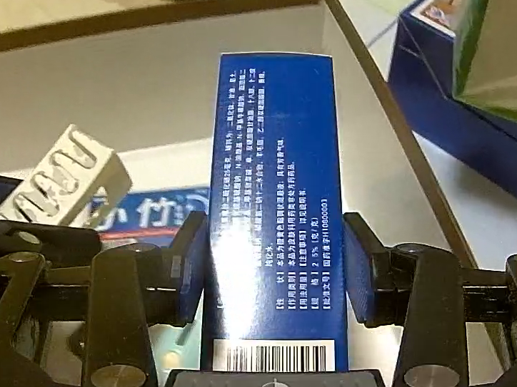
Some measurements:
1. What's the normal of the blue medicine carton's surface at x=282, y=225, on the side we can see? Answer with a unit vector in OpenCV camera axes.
[-0.01, -0.41, -0.91]
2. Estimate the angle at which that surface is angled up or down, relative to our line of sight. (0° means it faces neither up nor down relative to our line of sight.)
Up by 21°.
